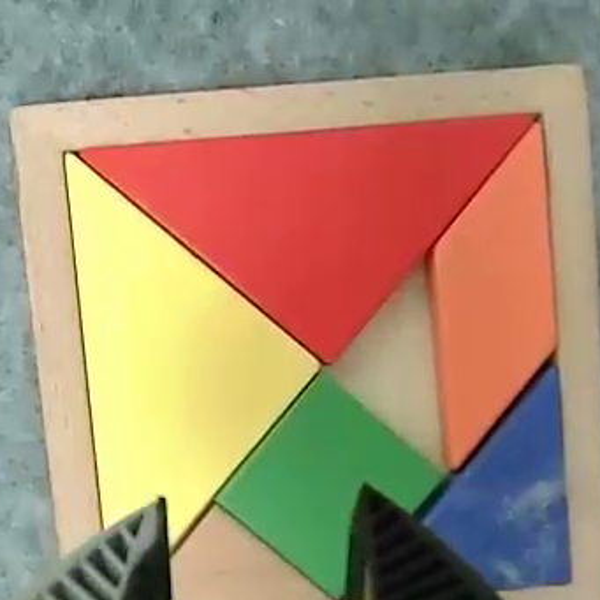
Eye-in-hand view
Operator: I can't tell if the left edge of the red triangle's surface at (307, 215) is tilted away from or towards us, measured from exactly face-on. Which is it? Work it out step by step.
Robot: Normal (right, down, forward): x=0.13, y=-0.09, z=-0.99
Result: towards
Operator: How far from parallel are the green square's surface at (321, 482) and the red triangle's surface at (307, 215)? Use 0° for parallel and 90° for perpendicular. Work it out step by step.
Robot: Normal (right, down, forward): x=0.15, y=-0.08, z=-0.99
Other normal: x=0.13, y=-0.09, z=-0.99
Result: 2 deg
